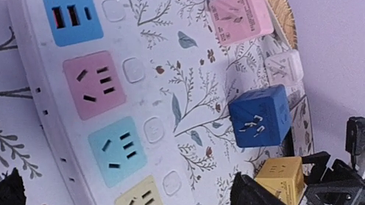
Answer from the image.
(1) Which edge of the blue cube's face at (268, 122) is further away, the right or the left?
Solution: the left edge
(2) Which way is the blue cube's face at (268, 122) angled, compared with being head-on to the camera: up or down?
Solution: down
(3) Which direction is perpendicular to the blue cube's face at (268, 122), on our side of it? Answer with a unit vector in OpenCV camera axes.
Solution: x=-0.57, y=0.27, z=-0.78
